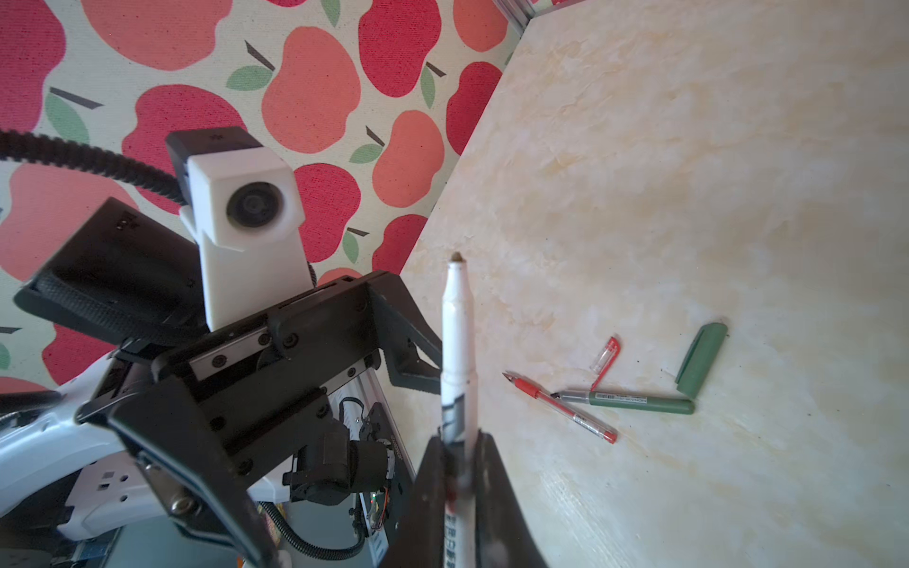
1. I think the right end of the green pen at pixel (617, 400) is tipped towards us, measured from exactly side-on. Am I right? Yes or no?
yes
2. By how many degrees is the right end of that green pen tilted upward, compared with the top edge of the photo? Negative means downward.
-6
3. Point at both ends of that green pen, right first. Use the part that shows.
(694, 407) and (551, 394)
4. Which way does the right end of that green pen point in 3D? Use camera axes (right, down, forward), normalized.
[0.69, -0.14, -0.71]
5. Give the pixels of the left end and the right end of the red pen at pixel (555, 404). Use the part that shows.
(503, 372) and (615, 441)
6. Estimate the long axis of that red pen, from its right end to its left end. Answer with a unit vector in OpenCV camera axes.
[-0.58, -0.20, 0.79]
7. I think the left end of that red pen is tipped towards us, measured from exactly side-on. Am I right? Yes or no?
no
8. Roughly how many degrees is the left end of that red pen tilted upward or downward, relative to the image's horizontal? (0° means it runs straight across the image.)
32° up
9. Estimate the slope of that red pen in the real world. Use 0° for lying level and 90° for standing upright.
1°
